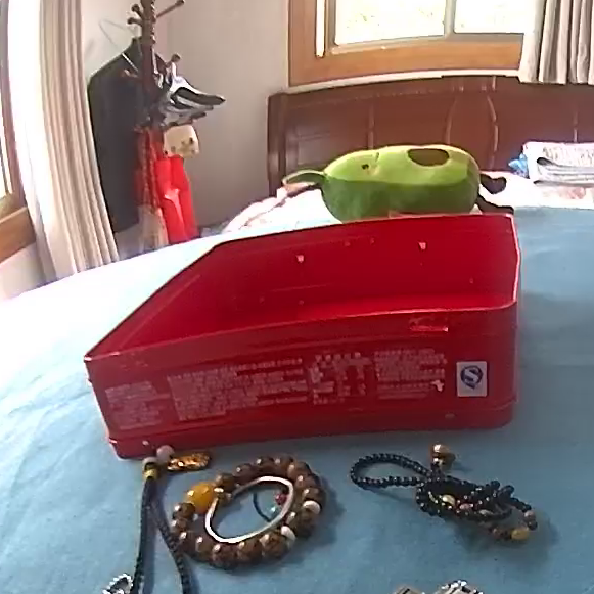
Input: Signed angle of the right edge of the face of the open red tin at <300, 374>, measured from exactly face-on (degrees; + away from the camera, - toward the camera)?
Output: -16
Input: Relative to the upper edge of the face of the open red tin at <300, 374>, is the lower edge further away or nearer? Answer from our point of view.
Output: further away
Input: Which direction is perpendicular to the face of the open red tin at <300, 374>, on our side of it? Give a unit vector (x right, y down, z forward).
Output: (-0.27, 0.30, -0.91)
